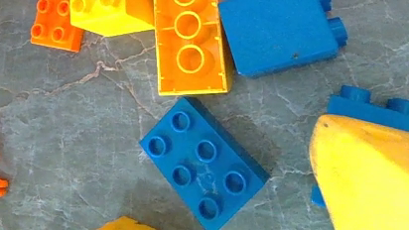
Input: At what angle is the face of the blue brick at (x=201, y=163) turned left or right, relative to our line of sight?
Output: Left by 15°
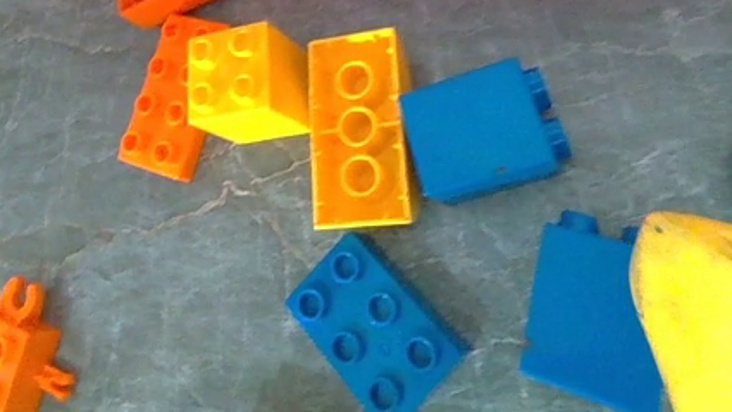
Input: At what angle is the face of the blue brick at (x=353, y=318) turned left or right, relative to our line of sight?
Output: Left by 18°
